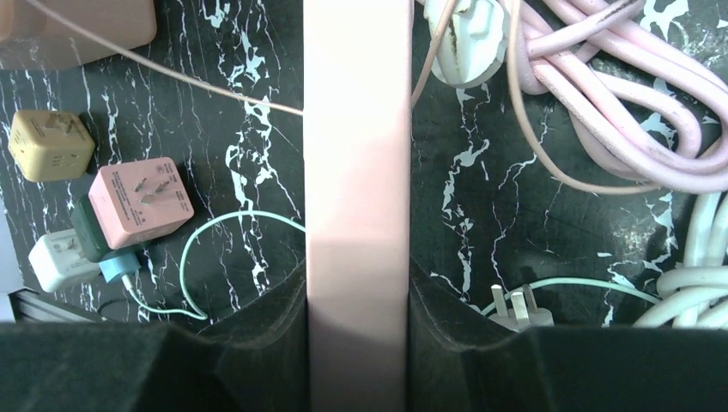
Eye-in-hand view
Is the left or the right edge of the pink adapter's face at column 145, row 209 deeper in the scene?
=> the right edge
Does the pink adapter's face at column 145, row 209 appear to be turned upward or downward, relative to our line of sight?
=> upward
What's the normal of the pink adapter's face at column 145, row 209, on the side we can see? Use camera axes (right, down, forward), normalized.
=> x=0.67, y=-0.30, z=-0.68
